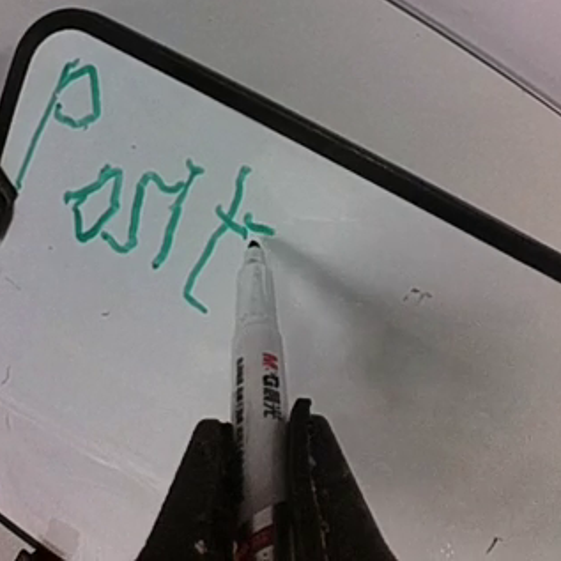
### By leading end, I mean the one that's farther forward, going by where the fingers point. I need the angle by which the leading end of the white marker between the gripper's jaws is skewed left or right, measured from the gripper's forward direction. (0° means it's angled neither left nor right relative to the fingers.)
left by 1 degree

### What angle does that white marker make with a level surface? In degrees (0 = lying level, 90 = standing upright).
27 degrees

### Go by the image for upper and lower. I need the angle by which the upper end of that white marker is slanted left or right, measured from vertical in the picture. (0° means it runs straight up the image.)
left by 2 degrees

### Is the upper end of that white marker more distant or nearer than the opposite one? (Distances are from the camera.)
more distant

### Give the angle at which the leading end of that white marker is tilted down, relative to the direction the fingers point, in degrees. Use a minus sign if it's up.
8

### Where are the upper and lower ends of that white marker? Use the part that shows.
(253,241) and (265,560)

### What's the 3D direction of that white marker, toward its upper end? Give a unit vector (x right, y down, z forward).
(-0.06, -0.52, 0.85)

